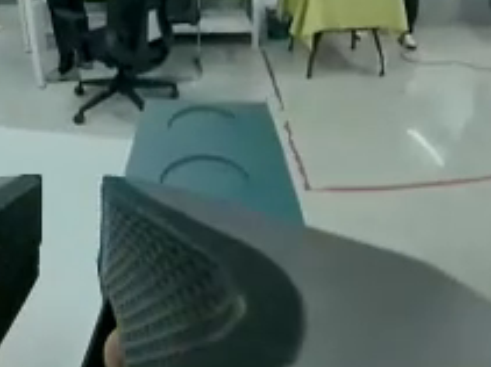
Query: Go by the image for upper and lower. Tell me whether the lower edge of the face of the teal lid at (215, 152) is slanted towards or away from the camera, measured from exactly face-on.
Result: towards the camera
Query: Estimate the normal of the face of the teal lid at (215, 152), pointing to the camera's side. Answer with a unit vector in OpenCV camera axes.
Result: [0.12, -0.74, -0.66]
